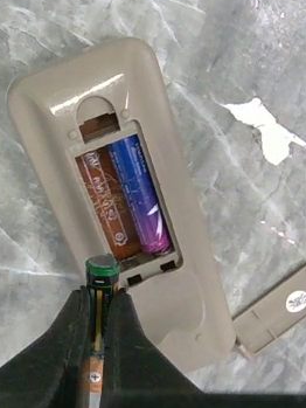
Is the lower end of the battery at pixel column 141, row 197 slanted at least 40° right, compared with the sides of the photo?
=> No.
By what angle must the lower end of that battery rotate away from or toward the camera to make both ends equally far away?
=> Turn it toward the camera by 23°.
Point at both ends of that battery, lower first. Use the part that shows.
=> column 160, row 254 and column 121, row 139
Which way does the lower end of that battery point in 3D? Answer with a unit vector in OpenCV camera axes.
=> x=0.29, y=0.87, z=0.40
